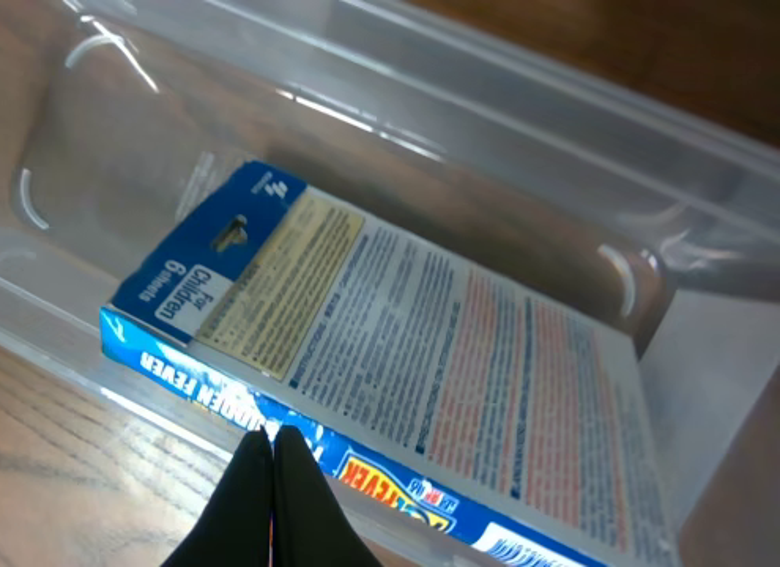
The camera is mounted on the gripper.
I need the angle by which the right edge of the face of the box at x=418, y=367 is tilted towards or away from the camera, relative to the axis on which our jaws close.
Away by 13°.

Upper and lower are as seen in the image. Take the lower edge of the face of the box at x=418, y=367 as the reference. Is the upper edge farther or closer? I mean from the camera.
Farther.

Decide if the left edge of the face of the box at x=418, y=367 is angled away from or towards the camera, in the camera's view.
Towards.

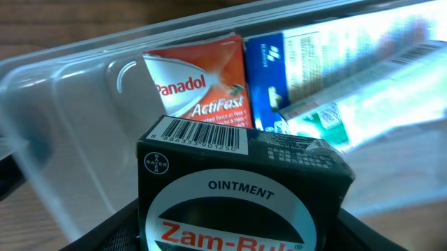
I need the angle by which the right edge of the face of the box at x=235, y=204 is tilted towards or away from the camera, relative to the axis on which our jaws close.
Towards by 5°.

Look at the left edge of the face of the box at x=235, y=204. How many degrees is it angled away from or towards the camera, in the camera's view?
Away by 4°.

